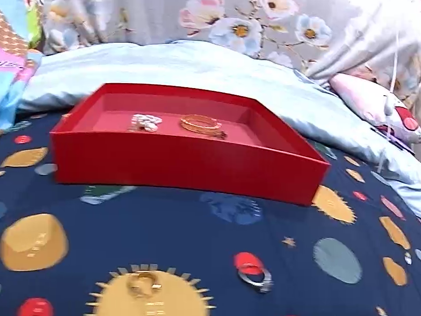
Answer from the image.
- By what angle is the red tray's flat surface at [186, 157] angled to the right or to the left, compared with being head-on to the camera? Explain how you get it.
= Normal (right, down, forward): [0.14, 0.44, -0.88]
Result: Right by 5°.
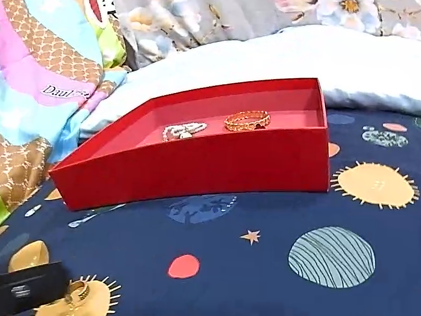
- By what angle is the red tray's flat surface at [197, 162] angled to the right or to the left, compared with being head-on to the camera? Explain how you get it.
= Normal (right, down, forward): [-0.25, 0.43, -0.87]
Result: Left by 18°.
